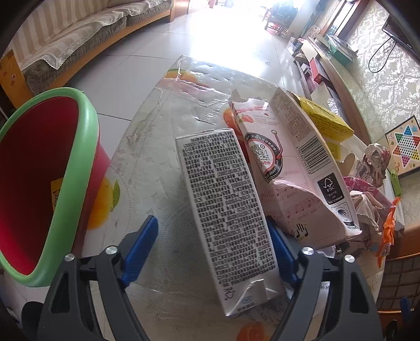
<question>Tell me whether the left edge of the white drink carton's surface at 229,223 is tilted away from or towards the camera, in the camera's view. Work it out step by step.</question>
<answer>Normal (right, down, forward): x=0.15, y=-0.33, z=-0.93
Result: Towards</answer>
